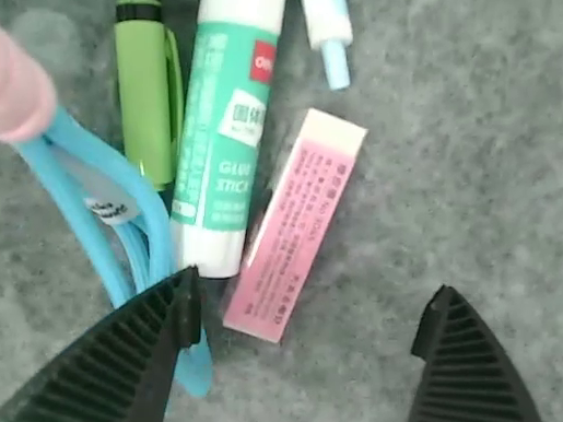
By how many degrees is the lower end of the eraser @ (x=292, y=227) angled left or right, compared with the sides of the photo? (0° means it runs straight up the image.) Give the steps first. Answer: Ends: lower (x=247, y=336); upper (x=338, y=118)
Result: Left by 23°
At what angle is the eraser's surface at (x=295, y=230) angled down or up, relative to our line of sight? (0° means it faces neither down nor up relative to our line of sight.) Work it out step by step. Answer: Normal (right, down, forward): x=0.16, y=0.21, z=-0.97
Result: Down by 14°
